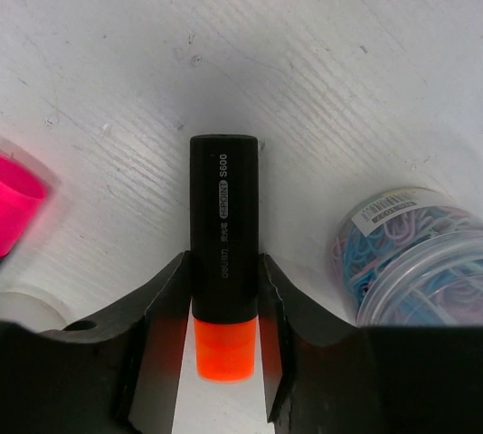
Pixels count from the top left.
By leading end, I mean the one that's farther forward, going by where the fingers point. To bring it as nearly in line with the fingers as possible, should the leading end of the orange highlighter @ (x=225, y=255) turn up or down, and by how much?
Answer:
turn it 57 deg down
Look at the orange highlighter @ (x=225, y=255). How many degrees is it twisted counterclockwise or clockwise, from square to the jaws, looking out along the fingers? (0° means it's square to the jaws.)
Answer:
0 deg
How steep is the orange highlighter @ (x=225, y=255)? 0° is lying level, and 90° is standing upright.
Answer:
4 deg
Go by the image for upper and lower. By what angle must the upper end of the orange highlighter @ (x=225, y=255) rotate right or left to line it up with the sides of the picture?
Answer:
0 deg
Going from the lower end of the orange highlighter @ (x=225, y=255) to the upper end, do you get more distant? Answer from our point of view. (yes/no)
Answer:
no
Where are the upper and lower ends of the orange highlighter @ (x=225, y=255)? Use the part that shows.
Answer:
(x=224, y=135) and (x=225, y=382)
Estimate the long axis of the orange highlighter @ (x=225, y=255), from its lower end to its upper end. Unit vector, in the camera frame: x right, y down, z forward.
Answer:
[0.01, -0.95, -0.30]
